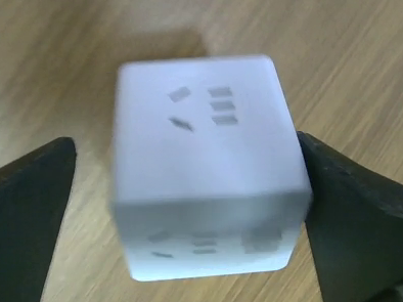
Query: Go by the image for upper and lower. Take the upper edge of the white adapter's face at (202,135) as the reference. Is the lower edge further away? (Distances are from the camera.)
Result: No.
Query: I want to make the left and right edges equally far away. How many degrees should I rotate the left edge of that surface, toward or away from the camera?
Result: Turn it 2 degrees away from the camera.
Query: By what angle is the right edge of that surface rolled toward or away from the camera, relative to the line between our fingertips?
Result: 2 degrees away from the camera.
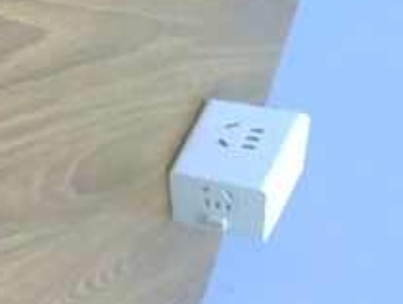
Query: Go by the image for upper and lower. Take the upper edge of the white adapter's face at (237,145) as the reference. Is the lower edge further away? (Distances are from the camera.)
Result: No.
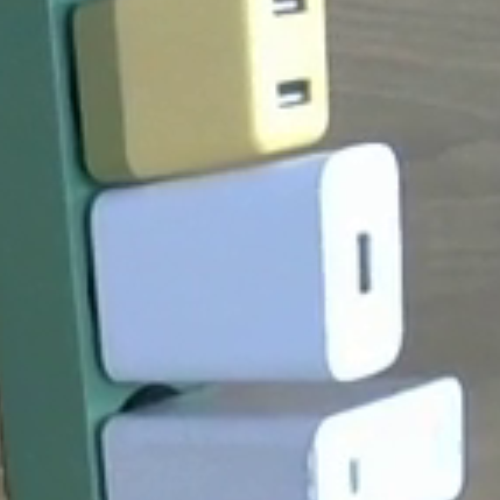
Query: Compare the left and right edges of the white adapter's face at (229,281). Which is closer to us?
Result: The right edge.
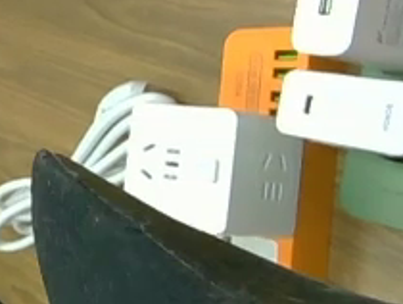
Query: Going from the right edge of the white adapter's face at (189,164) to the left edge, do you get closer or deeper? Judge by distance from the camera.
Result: Deeper.
